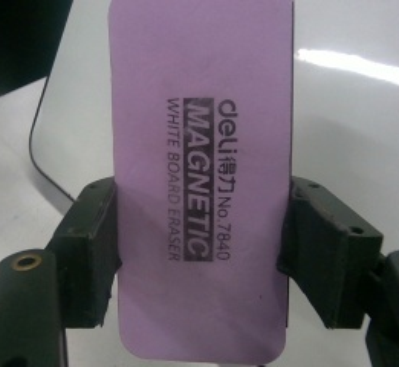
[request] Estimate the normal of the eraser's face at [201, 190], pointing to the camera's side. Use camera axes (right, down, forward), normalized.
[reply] x=-0.04, y=0.13, z=-0.99
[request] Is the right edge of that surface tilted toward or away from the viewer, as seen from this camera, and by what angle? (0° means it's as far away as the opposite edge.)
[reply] Toward the viewer by 2 deg
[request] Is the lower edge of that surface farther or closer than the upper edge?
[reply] Farther
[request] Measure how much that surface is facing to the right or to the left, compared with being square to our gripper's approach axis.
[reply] To the left by 8 deg
